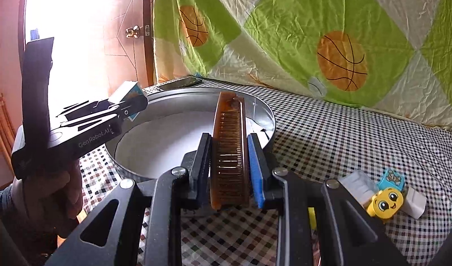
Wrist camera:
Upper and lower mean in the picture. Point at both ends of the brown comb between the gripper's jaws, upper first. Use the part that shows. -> x=231, y=91 and x=229, y=209
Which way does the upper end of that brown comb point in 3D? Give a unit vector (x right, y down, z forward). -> x=0.03, y=-0.82, z=0.57
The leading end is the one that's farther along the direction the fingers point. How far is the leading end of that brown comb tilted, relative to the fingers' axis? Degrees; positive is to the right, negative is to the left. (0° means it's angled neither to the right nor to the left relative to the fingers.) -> 1
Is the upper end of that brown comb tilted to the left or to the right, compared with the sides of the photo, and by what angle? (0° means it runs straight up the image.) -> 1 degree right.
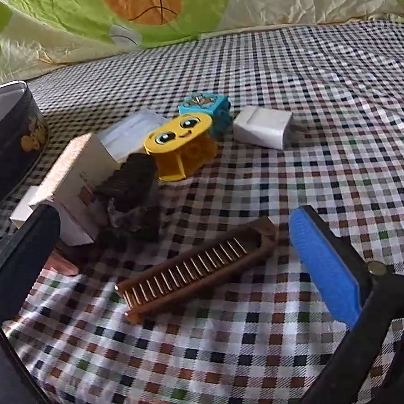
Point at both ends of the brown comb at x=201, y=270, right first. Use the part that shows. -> x=278, y=227 and x=119, y=305
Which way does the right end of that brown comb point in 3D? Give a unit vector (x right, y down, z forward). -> x=0.88, y=-0.43, z=0.21
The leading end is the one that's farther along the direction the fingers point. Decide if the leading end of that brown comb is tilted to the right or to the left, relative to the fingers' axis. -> Right.
